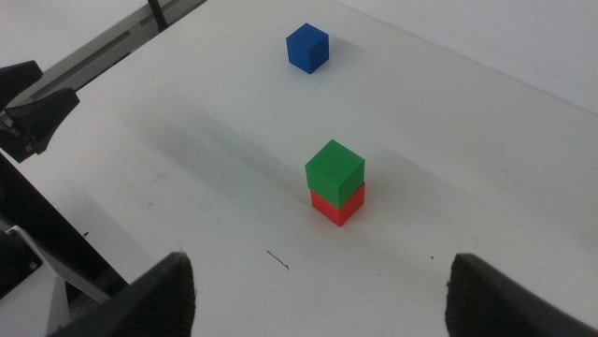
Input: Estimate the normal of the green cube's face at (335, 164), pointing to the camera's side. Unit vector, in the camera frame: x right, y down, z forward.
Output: [-0.09, -0.57, -0.82]
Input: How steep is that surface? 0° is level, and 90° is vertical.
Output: 1 degree
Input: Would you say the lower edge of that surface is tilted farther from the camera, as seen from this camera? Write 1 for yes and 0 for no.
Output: 0
